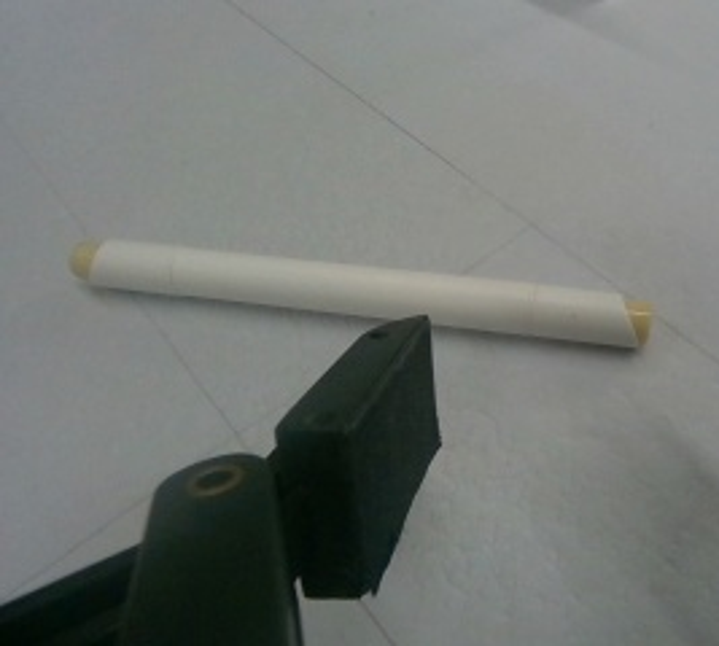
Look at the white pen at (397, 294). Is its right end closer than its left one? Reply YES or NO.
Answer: YES
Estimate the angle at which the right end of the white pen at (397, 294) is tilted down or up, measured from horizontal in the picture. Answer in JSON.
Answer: {"direction": "down", "degrees": 6}
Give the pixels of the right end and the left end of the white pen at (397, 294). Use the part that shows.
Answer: (650, 323) and (71, 257)
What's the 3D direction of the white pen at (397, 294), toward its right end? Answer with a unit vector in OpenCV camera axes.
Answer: x=0.92, y=0.11, z=-0.38
